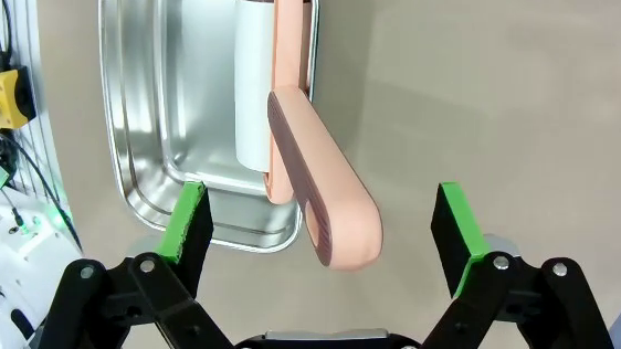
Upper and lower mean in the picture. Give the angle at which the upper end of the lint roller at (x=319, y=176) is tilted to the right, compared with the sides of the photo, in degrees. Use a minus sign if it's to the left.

-25

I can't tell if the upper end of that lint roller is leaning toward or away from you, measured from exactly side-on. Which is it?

away

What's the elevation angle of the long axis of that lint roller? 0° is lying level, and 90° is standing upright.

65 degrees

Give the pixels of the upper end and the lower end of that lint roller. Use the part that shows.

(x=278, y=86) and (x=363, y=266)

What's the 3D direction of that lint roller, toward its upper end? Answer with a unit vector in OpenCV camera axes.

[-0.26, -0.59, 0.76]

